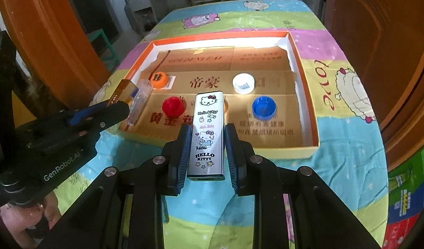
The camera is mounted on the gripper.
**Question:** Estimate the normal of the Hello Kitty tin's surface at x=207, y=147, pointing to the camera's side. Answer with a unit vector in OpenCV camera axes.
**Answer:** [-0.17, -0.41, -0.90]

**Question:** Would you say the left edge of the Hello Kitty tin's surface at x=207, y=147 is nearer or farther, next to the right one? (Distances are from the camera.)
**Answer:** farther

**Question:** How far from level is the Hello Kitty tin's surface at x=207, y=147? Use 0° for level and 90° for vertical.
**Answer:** 7°

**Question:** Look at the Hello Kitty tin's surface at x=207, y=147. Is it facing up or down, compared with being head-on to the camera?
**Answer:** up

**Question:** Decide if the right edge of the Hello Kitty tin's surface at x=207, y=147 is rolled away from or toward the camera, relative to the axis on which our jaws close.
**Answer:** toward

